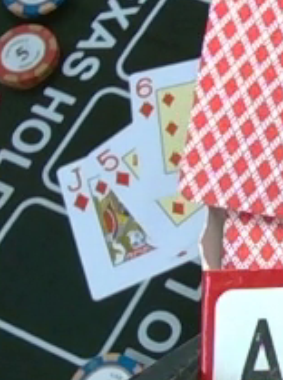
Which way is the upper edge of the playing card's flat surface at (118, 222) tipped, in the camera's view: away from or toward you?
away
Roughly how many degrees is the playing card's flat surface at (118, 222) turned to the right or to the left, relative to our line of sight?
26 degrees left
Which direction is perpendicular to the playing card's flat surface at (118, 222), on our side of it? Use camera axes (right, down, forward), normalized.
[-0.38, -0.41, -0.83]
